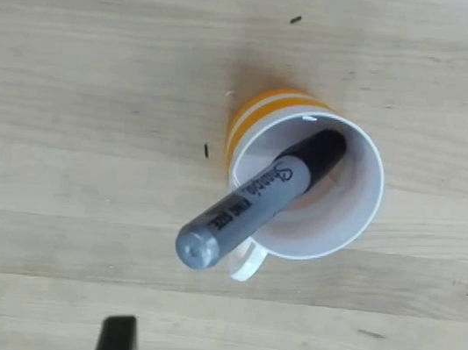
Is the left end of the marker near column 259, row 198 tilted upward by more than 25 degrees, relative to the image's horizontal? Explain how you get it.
Ends: left column 180, row 258; right column 342, row 134
Result: no
